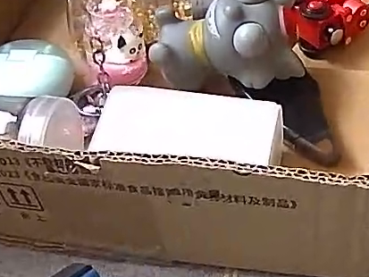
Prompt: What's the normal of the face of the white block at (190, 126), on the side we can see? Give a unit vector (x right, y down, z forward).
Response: (-0.13, -0.64, -0.76)

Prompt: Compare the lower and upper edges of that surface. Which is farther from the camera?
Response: the upper edge

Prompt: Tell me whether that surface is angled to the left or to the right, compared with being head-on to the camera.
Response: to the left

